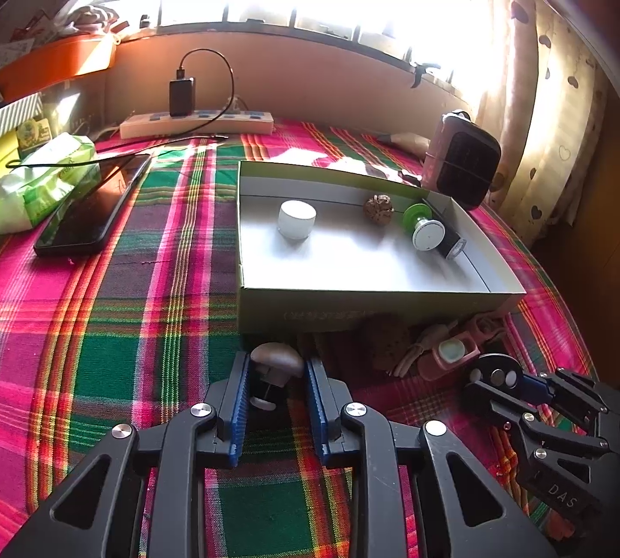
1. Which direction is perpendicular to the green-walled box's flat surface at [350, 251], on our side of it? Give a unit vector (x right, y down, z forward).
x=0.24, y=-0.66, z=-0.71
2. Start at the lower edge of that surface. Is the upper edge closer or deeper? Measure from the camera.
deeper
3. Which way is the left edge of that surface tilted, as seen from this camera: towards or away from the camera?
towards
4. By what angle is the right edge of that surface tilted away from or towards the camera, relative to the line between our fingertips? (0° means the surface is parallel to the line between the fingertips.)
away by 7 degrees
